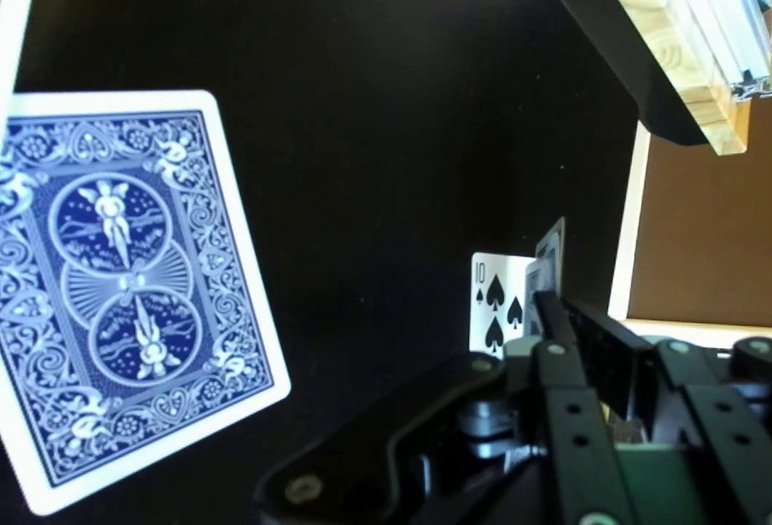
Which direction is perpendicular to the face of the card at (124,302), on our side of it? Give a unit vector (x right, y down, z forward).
x=0.64, y=-0.03, z=-0.77
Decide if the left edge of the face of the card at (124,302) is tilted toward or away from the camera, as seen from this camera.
Toward
